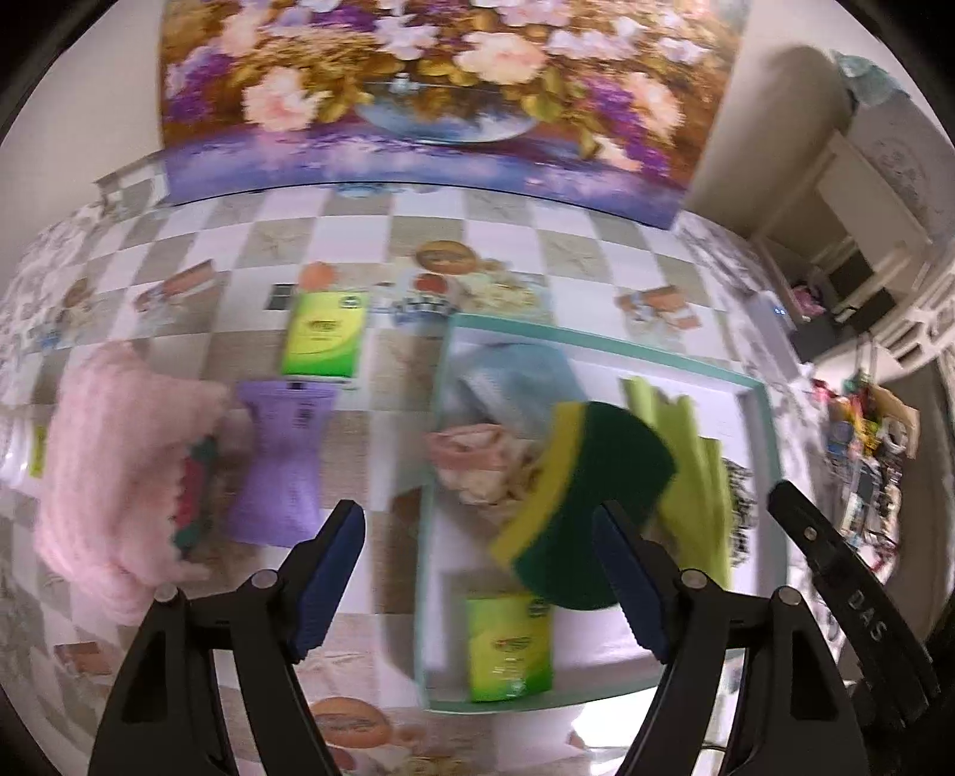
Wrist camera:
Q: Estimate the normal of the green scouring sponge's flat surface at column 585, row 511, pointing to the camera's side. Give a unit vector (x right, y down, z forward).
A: (0.29, -0.09, -0.95)
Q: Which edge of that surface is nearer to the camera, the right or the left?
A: Left
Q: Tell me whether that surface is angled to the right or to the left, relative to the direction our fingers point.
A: Right
